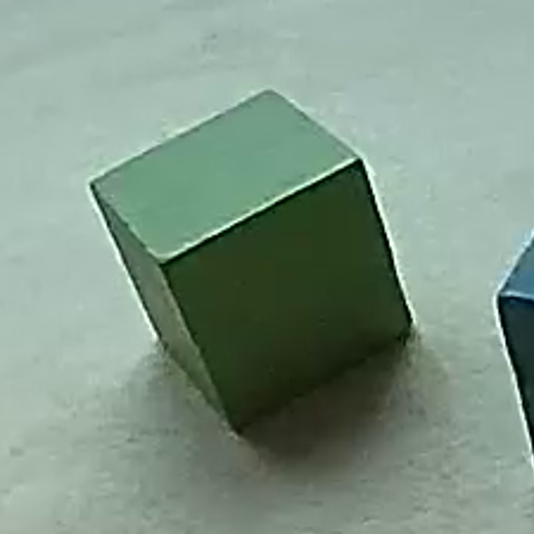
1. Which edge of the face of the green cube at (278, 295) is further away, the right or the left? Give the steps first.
Normal (right, down, forward): [0.35, 0.38, -0.86]
Result: The right edge.
